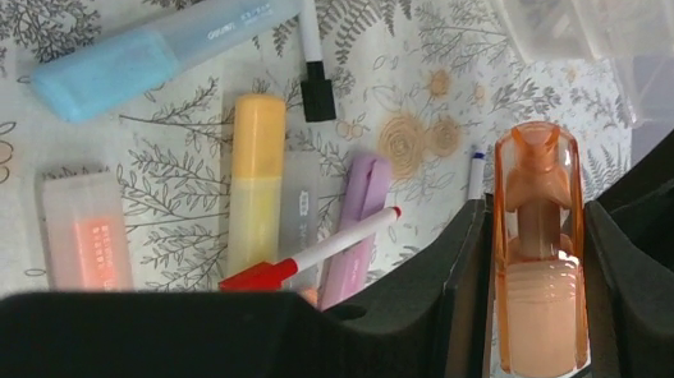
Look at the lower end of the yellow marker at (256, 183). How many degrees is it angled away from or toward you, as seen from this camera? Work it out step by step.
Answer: Ends: lower (253, 273); upper (259, 95)
Axis, upper to lower (right, down, forward): (-0.02, 0.98, 0.17)
Result: 10 deg away from me.
